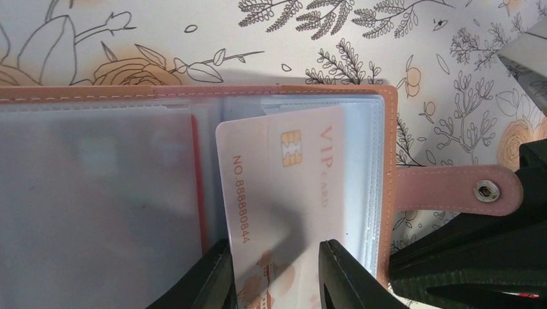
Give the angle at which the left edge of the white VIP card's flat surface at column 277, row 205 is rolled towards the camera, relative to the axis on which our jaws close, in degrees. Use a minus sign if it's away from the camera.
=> 33
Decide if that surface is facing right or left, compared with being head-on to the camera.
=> Right.
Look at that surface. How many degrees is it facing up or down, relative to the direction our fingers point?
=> 15° up.
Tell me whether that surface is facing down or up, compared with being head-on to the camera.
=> Down.
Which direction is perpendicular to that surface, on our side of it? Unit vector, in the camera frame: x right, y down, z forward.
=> x=0.52, y=0.14, z=-0.84
